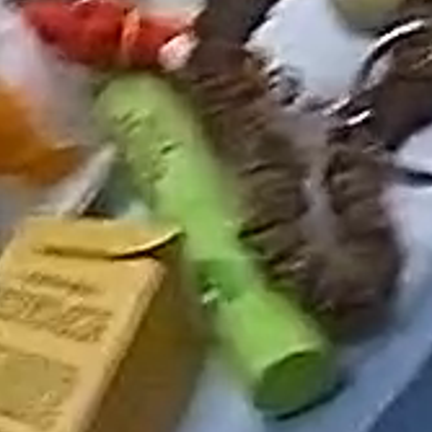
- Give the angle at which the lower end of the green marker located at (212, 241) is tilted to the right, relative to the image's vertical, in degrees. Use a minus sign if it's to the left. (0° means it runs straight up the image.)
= 27
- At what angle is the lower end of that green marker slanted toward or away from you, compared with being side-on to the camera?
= Toward me by 41 deg
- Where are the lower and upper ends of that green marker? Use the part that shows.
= (301, 412) and (125, 70)
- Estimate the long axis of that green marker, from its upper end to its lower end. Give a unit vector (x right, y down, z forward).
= (0.35, 0.67, -0.65)
